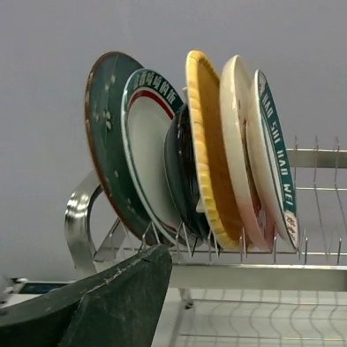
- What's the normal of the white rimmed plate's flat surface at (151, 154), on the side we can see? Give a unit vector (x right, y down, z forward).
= x=0.85, y=-0.31, z=-0.42
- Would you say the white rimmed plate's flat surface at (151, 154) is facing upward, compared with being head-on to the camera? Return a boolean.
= True
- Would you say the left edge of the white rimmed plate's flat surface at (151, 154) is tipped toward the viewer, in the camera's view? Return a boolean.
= True
